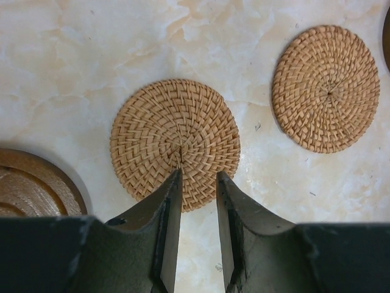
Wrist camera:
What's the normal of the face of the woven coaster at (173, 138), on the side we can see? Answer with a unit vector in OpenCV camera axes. (0.21, 0.09, -0.97)
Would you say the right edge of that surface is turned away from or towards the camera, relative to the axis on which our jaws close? Away from the camera.
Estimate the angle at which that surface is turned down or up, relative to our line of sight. Down by 3°.
